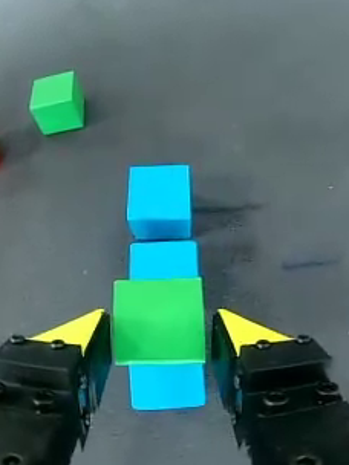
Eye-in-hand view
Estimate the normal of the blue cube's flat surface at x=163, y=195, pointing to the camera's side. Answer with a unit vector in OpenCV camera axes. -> (-0.06, -0.35, -0.94)
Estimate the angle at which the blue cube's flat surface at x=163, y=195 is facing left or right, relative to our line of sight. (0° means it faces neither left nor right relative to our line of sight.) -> left by 6 degrees
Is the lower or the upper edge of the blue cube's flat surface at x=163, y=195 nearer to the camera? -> lower
